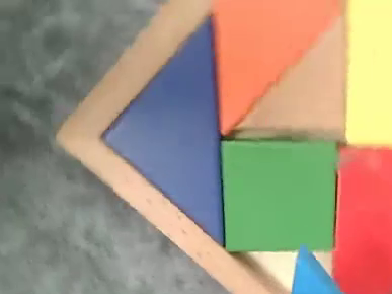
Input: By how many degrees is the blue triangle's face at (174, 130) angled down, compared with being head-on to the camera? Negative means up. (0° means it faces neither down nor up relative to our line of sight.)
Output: 5
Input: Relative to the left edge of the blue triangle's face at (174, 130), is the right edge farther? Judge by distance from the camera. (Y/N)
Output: N
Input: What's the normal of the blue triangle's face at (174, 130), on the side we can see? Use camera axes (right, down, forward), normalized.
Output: x=-0.25, y=0.11, z=-0.96
